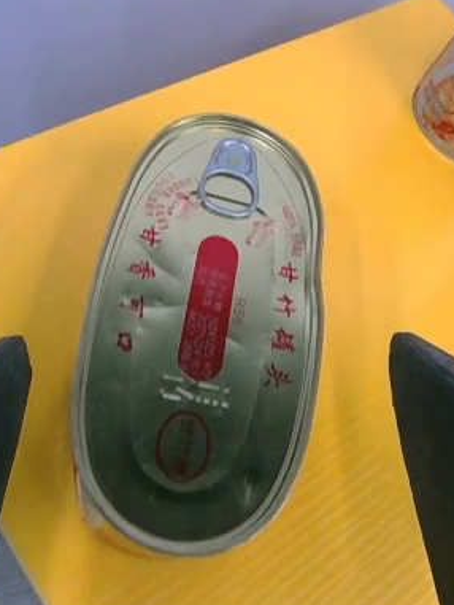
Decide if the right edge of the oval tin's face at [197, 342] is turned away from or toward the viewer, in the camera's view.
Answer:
Away.
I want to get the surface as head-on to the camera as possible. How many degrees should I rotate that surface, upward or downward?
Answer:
Turn it 21 degrees down.
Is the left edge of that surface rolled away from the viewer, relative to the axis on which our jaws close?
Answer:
No.
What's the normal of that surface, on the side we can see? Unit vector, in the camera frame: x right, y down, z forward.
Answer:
(0.25, -0.41, -0.88)
